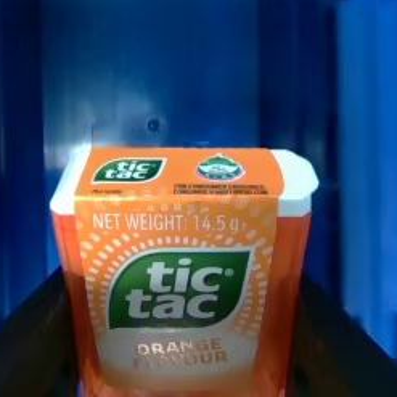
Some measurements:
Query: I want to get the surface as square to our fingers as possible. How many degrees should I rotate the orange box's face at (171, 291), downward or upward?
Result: turn it down by 6°
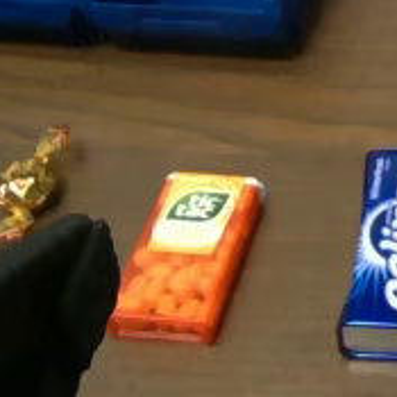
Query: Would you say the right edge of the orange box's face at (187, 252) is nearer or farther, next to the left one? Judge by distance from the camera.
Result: nearer
